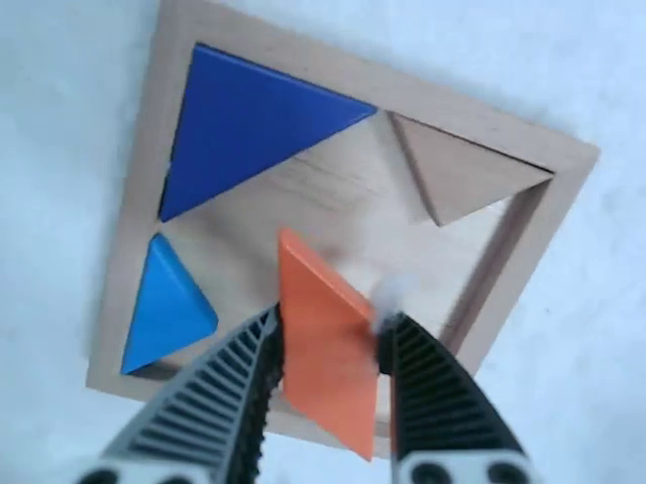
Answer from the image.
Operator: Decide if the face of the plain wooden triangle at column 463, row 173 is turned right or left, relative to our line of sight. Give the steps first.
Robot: Normal (right, down, forward): x=0.10, y=0.32, z=-0.94
Result: right
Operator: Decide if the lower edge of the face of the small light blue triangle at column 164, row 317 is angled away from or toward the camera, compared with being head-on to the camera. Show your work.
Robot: Normal (right, down, forward): x=0.02, y=0.30, z=-0.95
Result: away from the camera
